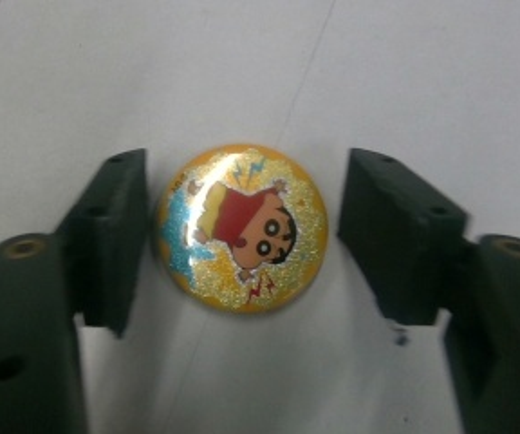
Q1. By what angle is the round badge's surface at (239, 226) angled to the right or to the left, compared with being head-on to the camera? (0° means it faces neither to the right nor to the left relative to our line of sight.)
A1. Right by 4 degrees

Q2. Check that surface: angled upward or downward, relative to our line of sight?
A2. Up

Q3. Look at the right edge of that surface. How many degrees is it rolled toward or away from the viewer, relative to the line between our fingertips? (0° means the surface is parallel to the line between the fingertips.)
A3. Away by 1 degree

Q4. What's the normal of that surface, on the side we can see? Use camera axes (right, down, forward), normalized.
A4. x=0.11, y=-0.19, z=-0.98

